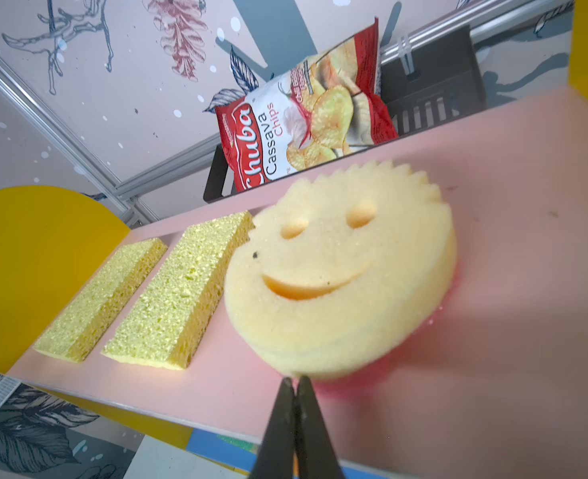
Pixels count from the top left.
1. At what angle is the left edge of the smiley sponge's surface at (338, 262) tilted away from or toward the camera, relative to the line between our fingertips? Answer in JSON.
{"direction": "away", "degrees": 26}
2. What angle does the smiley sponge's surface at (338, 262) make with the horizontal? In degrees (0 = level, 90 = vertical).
2°
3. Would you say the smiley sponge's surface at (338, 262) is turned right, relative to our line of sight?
No
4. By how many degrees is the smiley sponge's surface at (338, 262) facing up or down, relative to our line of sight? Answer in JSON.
{"direction": "up", "degrees": 43}
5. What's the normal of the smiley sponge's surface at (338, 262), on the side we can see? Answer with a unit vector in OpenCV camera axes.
(-0.44, -0.70, -0.57)
